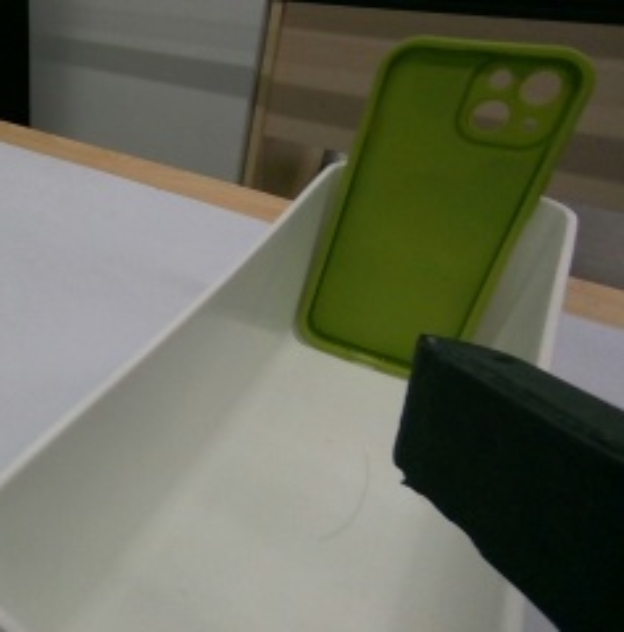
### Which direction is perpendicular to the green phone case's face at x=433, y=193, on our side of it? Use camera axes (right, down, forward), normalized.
(-0.18, 0.35, -0.92)

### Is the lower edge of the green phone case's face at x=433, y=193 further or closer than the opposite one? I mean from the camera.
Further.

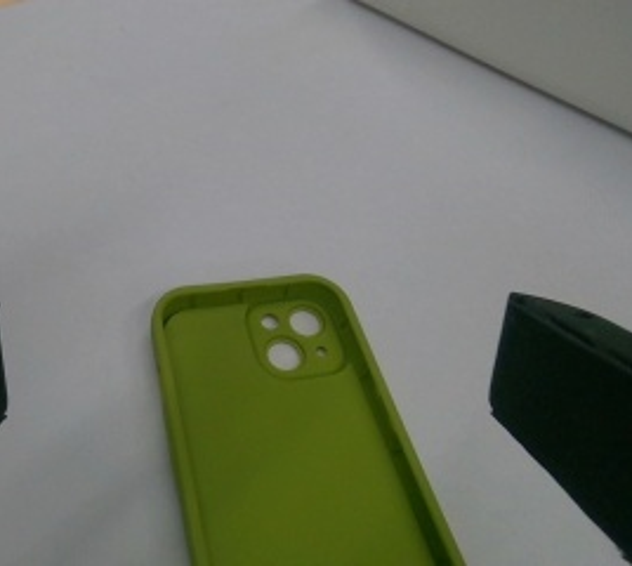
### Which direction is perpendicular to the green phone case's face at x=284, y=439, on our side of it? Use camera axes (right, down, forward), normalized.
(0.27, -0.60, -0.75)

